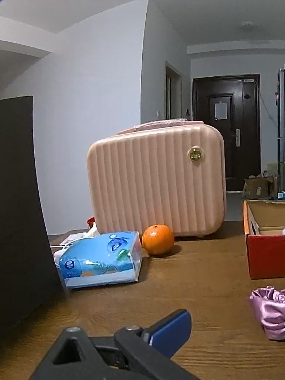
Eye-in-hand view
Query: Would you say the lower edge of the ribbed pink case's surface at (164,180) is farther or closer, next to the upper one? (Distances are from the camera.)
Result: Farther
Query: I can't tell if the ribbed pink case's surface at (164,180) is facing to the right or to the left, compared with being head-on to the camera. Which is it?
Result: Left
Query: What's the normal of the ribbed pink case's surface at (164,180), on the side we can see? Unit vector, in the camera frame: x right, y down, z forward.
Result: (-0.35, 0.18, -0.92)
